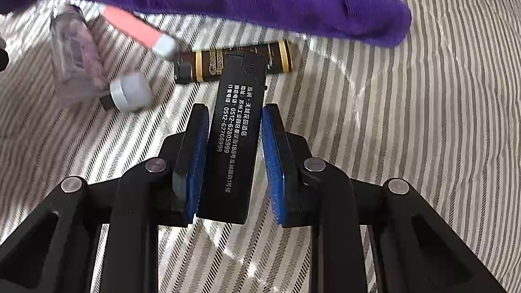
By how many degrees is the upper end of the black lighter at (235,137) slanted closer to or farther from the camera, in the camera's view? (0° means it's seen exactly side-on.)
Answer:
farther by 10 degrees
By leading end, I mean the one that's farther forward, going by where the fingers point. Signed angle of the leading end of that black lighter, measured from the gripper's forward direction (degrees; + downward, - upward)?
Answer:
-46
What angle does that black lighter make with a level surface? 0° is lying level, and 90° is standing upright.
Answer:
3 degrees
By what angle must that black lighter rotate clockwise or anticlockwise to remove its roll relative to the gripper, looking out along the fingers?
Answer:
turn it anticlockwise by 12 degrees
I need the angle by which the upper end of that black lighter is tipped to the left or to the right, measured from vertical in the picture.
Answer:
right by 9 degrees
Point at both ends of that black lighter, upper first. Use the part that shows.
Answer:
(248,50) and (221,223)
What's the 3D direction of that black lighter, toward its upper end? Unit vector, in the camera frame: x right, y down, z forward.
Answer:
x=0.12, y=-0.98, z=0.14
